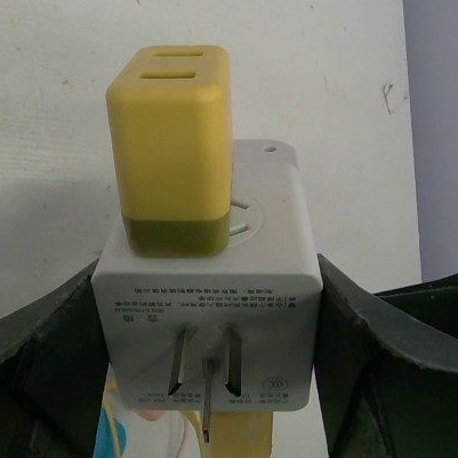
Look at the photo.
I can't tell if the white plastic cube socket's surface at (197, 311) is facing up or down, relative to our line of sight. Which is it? Down
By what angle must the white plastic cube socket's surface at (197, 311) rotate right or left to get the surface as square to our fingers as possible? Turn it right by 1°
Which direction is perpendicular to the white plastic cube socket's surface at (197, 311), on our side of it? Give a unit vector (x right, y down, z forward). x=-0.02, y=0.51, z=-0.86
